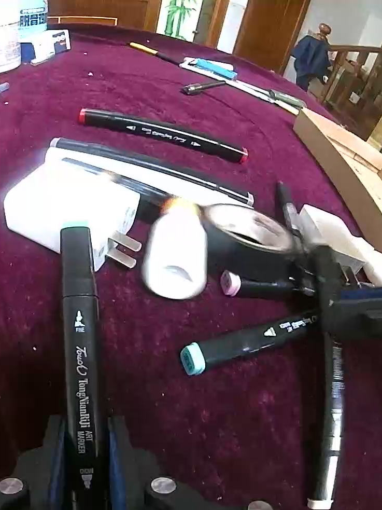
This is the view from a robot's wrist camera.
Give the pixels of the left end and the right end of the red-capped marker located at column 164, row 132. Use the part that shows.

column 78, row 115 and column 246, row 159

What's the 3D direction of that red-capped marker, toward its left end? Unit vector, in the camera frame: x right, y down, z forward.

x=-0.94, y=-0.25, z=-0.24

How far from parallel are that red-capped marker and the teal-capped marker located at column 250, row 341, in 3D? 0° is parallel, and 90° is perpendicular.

27°.

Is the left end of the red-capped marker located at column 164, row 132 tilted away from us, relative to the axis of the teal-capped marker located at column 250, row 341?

Yes.

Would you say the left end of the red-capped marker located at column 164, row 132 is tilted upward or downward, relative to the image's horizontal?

Upward.

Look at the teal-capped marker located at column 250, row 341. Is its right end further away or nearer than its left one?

Further away.

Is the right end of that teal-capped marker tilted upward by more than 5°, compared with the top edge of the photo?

Yes.

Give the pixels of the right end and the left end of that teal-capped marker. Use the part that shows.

column 318, row 319 and column 180, row 362

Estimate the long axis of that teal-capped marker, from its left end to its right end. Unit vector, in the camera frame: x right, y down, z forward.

x=0.86, y=-0.14, z=0.50

